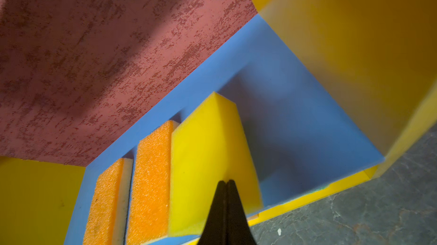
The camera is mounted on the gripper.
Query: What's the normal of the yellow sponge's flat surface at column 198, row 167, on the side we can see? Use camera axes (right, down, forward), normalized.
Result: (-0.71, -0.29, -0.64)
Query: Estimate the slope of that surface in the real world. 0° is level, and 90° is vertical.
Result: 8 degrees.
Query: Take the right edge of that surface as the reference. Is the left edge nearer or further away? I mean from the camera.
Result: Further away.
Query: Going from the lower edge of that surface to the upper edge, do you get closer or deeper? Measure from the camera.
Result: Deeper.
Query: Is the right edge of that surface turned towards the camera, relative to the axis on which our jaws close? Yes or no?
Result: Yes.
